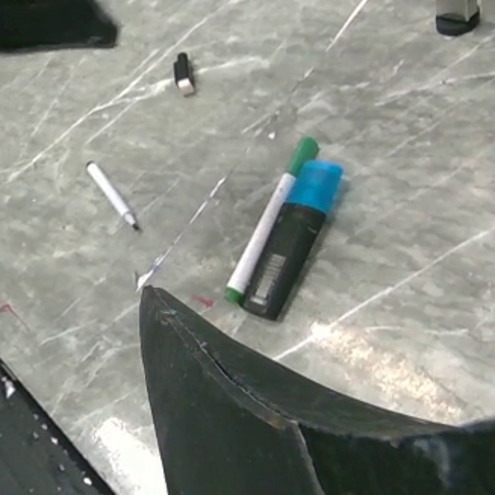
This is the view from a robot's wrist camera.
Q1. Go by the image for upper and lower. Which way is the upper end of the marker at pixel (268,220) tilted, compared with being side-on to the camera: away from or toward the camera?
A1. Away

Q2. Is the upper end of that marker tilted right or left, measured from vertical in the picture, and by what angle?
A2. 26 degrees right

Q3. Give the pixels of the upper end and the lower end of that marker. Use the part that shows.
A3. (308,136) and (229,301)

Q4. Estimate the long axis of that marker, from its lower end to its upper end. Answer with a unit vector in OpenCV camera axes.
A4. x=0.40, y=-0.86, z=0.32

